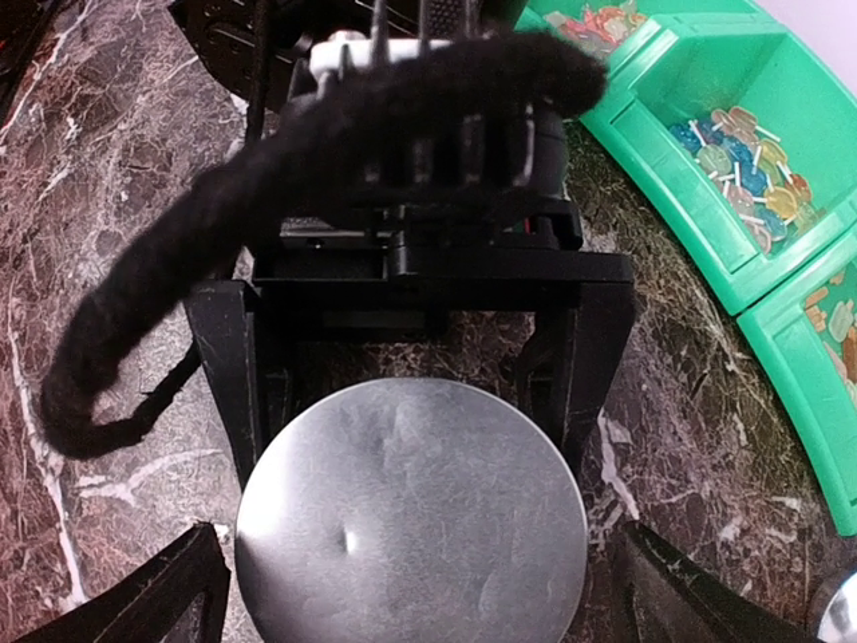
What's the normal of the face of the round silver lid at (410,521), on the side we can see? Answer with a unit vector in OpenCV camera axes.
x=0.04, y=-0.43, z=-0.90
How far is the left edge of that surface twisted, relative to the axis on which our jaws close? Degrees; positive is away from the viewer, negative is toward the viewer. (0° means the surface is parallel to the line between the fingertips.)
-1
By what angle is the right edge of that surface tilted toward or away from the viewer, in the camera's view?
0 degrees
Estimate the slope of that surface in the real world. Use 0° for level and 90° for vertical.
3 degrees
